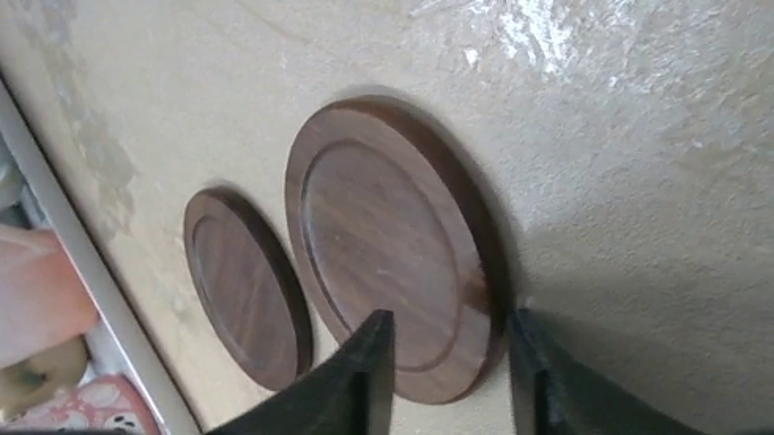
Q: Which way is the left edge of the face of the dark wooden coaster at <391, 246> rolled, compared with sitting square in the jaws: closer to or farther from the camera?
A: farther
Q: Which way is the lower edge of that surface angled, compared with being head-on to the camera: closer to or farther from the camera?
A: farther
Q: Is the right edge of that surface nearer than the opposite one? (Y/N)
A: Y
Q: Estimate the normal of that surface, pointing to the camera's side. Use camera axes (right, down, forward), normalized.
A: x=-0.76, y=0.31, z=-0.57
